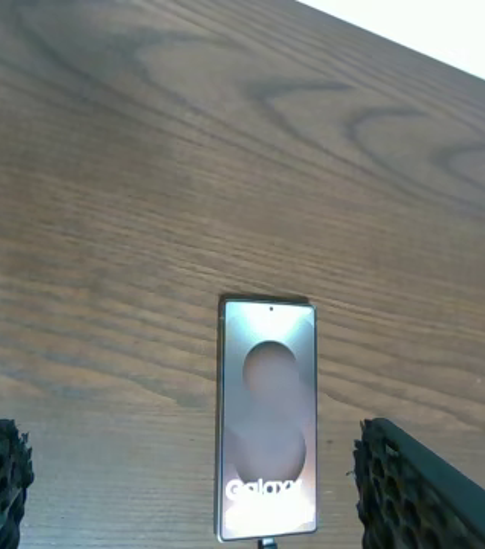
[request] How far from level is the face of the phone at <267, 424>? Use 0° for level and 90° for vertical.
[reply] 1 degree.
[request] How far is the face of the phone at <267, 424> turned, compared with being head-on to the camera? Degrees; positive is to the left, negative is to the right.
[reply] -30
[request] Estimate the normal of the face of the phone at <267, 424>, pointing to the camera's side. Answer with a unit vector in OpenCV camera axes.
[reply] [0.45, -0.14, -0.88]
